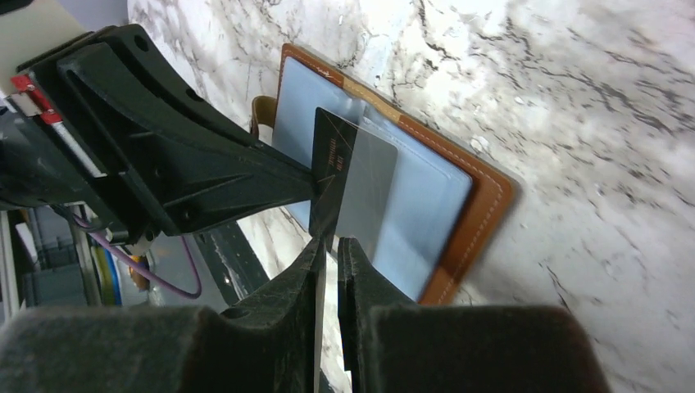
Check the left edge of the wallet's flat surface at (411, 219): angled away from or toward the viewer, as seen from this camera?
Away.
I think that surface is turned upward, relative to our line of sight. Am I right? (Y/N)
N
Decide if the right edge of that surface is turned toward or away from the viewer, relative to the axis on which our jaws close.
Toward.
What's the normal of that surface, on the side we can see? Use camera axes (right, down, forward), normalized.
[-0.71, 0.22, -0.67]
